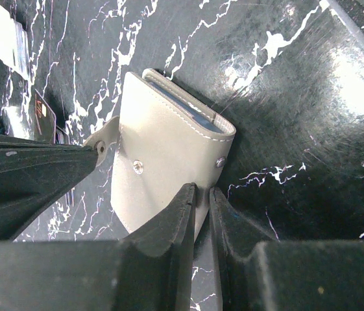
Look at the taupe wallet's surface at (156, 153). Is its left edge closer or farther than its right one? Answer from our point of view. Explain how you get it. Normal (right, down, forward): (-0.73, 0.23, -0.65)
Result: farther
